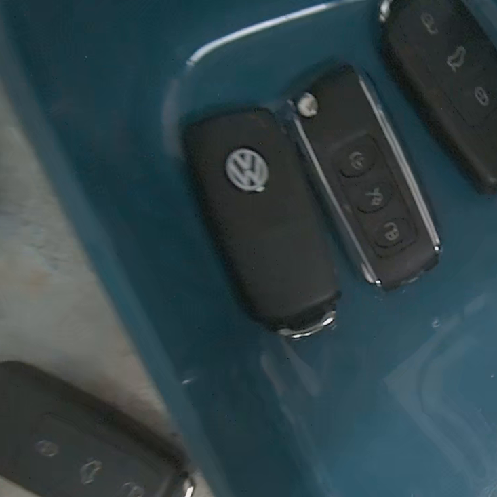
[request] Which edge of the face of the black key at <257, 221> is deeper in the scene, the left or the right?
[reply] left
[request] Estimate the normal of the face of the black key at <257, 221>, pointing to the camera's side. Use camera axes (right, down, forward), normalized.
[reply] [-0.19, -0.07, -0.98]
